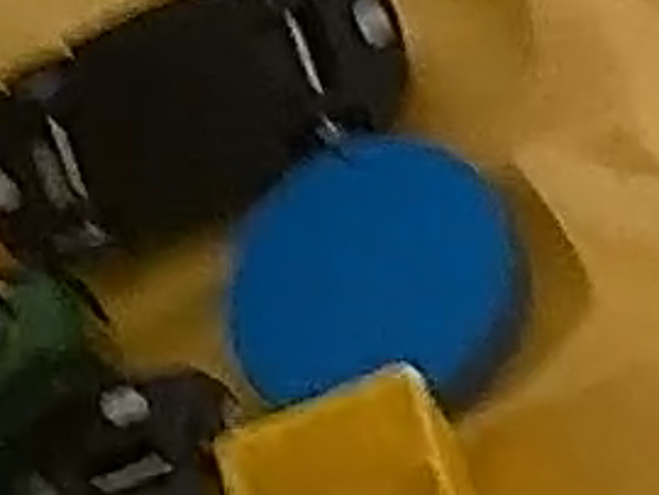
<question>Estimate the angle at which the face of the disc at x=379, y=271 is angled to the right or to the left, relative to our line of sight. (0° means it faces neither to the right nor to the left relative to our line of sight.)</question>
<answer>24 deg to the left.</answer>
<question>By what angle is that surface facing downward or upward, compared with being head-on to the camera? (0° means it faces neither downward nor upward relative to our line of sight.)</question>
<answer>32 deg upward.</answer>
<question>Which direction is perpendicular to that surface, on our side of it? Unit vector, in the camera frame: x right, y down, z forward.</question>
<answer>[-0.37, -0.50, -0.78]</answer>
